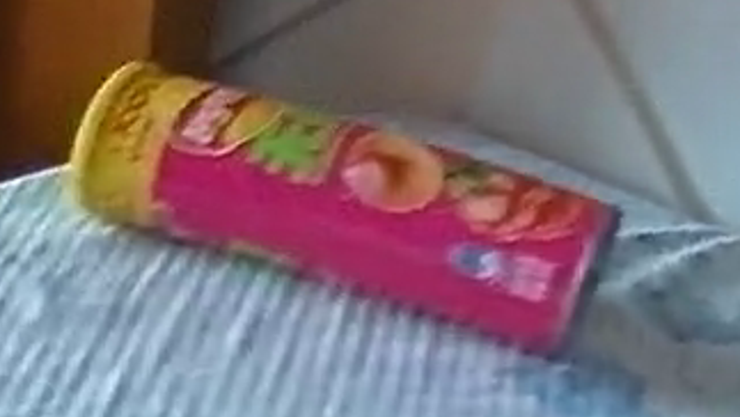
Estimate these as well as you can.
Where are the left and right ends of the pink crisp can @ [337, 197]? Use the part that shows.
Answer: [80, 124] and [589, 287]
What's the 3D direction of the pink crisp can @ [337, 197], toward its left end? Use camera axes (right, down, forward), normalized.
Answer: [-0.92, -0.33, 0.23]
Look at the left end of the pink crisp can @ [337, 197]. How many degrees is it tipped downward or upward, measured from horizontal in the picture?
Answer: 18° up
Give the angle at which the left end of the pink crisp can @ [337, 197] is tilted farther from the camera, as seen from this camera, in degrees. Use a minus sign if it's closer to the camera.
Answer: 15
